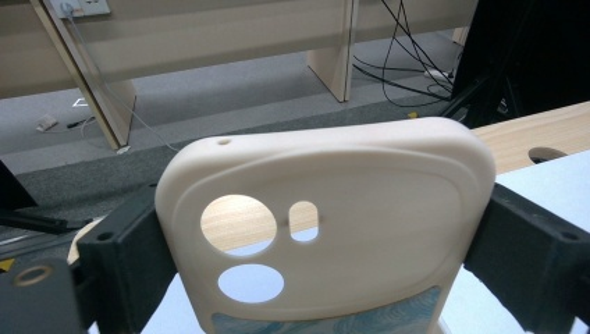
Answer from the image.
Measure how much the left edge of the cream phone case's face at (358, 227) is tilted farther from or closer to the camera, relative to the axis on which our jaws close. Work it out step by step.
Normal (right, down, forward): [0.06, 0.43, -0.90]
Line between the fingertips: [1.00, 0.00, 0.00]
Result: 4 degrees closer
